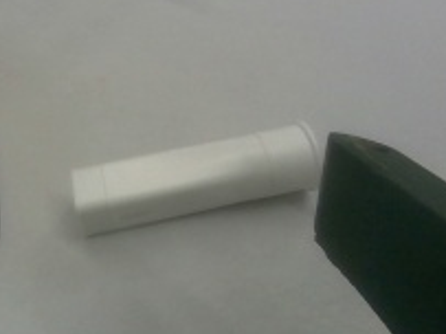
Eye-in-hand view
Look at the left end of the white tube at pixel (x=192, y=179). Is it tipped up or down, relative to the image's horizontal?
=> down
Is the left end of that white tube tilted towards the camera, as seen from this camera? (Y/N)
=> Y
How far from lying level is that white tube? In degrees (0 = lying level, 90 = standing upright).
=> 2°
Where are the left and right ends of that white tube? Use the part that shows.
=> (x=74, y=204) and (x=318, y=152)
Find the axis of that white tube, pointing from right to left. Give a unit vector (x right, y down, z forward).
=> x=-0.95, y=0.21, z=-0.21
